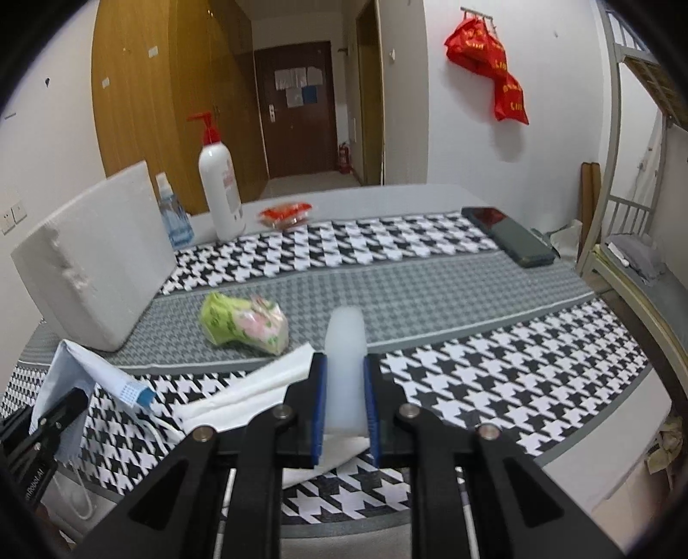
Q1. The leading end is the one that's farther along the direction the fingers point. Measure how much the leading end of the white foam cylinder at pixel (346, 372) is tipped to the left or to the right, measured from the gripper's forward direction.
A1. To the left by 1°

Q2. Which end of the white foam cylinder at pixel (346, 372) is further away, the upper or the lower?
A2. The upper end

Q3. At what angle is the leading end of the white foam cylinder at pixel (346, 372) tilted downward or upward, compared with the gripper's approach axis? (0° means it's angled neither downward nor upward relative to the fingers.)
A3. Upward by 19°

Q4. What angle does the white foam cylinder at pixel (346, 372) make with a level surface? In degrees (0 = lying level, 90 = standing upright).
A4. 6°

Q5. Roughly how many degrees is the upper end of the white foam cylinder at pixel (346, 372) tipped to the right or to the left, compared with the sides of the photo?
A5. To the left by 2°

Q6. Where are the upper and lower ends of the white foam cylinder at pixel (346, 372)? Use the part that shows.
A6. (344, 307) and (348, 437)

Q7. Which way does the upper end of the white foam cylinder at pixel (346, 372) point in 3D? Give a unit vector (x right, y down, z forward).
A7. (-0.01, -0.51, 0.86)

